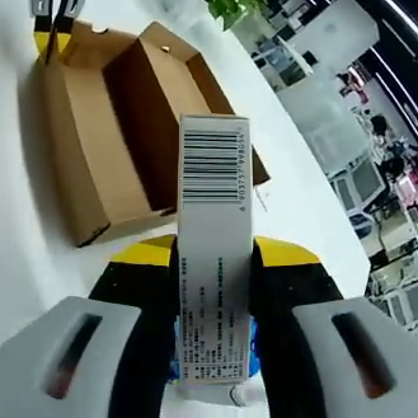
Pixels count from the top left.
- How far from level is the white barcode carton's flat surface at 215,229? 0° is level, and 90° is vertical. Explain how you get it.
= Normal (right, down, forward): x=0.07, y=-0.01, z=-1.00
Up: x=0.68, y=-0.39, z=-0.63
Result: 47°.
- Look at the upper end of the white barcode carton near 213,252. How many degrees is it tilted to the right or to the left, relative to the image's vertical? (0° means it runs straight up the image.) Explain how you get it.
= Ends: upper 213,115; lower 212,383
Result: 0°.
